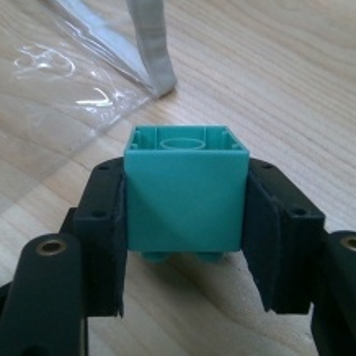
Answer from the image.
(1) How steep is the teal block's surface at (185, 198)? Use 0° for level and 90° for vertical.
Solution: 35°
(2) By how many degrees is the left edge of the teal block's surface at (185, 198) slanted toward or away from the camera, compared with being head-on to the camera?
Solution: 3° toward
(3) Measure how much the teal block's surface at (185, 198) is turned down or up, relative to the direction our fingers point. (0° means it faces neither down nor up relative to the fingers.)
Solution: 8° up
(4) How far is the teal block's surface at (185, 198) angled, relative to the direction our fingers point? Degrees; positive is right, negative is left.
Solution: -3
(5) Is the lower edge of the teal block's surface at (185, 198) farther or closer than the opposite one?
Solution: farther
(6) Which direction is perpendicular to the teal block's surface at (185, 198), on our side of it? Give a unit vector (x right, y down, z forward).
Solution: (0.03, 0.22, -0.97)
